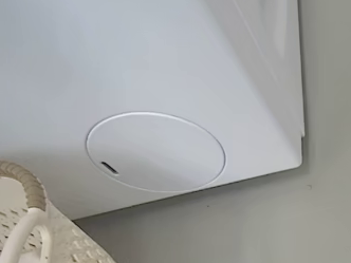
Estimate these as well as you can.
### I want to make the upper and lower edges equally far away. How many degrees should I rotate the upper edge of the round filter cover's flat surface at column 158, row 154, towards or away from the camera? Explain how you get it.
Normal (right, down, forward): (-0.10, 0.78, -0.62)
Result: turn it 54 degrees away from the camera

